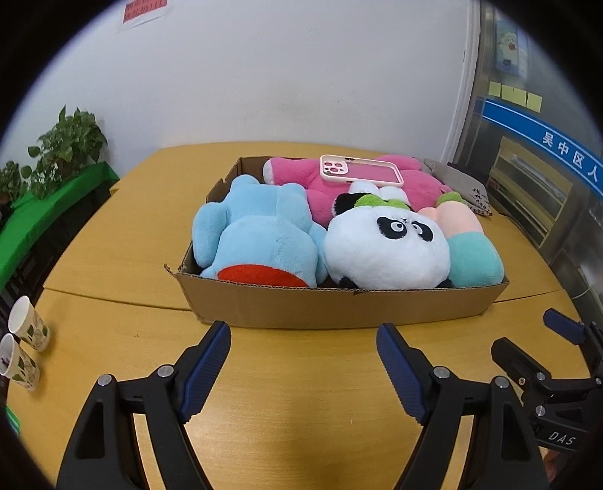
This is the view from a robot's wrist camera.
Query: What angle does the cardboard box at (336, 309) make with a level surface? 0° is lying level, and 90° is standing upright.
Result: 1 degree
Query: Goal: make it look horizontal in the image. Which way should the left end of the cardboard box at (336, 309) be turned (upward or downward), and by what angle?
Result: 0 degrees
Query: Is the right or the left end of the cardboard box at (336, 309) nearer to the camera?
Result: Left
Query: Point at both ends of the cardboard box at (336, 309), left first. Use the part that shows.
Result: (163, 299) and (508, 299)
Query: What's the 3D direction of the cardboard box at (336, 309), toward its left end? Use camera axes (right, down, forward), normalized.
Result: (-0.99, -0.06, -0.12)
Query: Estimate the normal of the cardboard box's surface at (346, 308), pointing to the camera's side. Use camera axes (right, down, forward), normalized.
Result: (0.05, 0.68, -0.73)
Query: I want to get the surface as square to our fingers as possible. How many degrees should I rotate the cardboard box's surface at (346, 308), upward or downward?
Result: Turn it up by 31 degrees
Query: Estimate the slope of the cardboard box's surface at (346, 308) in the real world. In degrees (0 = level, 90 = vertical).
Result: 87 degrees
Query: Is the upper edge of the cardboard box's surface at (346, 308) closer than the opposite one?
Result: Yes
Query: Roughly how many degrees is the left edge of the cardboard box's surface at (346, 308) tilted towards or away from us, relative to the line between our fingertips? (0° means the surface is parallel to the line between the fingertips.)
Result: Towards by 3 degrees
